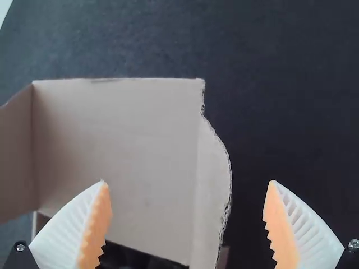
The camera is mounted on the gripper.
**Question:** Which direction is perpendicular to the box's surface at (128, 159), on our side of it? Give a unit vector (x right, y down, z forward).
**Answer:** [-0.40, 0.06, -0.91]

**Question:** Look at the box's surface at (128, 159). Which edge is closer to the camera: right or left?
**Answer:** right

